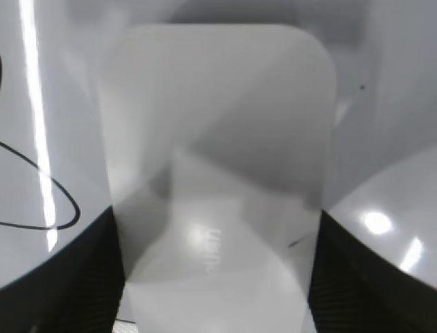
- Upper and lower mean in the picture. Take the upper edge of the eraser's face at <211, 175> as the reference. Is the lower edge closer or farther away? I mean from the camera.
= farther away
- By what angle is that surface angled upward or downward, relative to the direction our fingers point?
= 3° up
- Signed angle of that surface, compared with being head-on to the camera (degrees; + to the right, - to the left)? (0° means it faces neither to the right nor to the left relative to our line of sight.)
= -6
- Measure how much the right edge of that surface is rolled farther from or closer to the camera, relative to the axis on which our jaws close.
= 6° closer
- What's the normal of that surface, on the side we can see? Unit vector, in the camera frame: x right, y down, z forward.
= x=-0.07, y=0.40, z=-0.91
